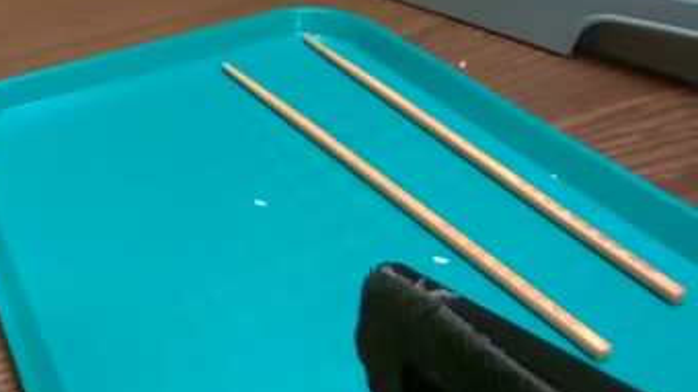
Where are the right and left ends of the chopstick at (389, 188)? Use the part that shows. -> (608, 354) and (225, 64)
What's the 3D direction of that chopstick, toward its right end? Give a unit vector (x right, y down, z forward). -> [0.66, 0.57, -0.48]
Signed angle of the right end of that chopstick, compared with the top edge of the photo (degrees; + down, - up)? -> 37
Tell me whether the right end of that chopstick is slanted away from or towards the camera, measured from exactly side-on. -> Towards.
